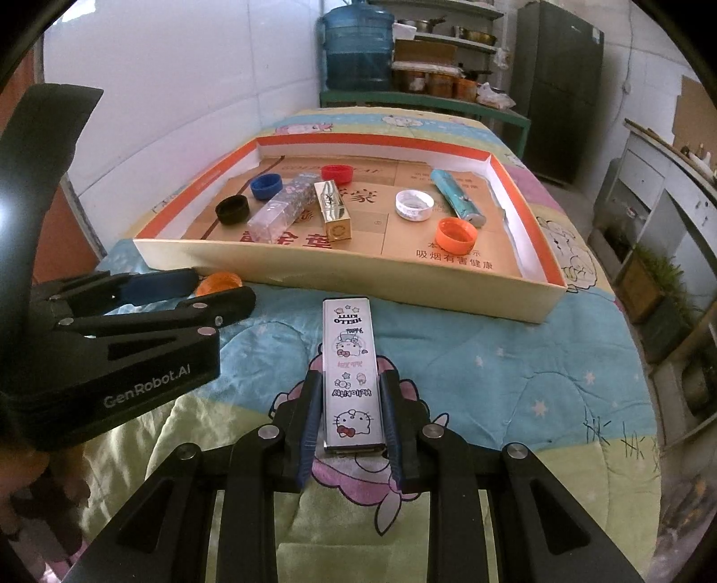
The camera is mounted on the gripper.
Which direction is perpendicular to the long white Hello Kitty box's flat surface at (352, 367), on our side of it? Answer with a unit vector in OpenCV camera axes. (-0.02, -0.67, -0.75)
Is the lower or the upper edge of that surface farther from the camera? Upper
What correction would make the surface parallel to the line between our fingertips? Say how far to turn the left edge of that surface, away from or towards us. Turn it 2° towards us
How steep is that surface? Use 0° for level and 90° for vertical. 1°
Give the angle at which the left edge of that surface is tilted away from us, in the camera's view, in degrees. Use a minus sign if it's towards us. 2
